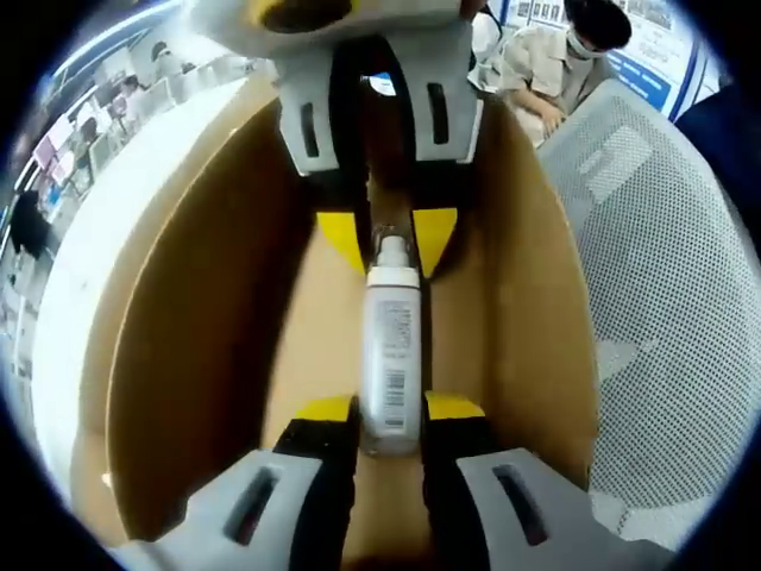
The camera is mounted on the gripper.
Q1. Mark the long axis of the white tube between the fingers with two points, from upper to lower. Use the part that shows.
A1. (391, 236) and (392, 454)

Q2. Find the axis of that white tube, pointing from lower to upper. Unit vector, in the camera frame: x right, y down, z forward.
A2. x=0.02, y=-0.89, z=0.45

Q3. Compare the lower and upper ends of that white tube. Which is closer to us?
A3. the lower end

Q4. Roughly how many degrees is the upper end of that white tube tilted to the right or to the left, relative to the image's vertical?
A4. 0 degrees

